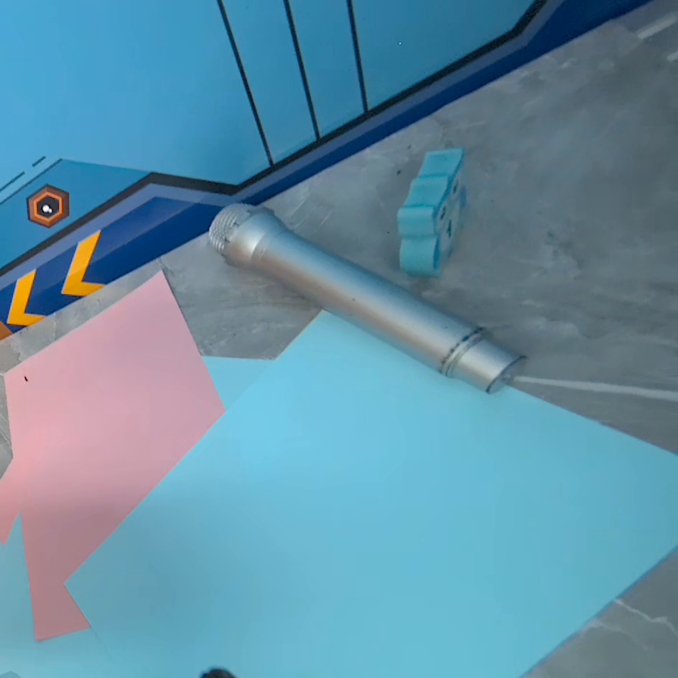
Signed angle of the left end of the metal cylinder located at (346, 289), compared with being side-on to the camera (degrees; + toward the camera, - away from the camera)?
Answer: -27
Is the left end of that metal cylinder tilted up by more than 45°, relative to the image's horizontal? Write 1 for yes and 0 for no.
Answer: 0
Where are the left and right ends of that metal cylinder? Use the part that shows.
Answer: (215, 218) and (511, 379)
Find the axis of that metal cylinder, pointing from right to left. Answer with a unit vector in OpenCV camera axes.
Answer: x=-0.73, y=-0.55, z=0.39
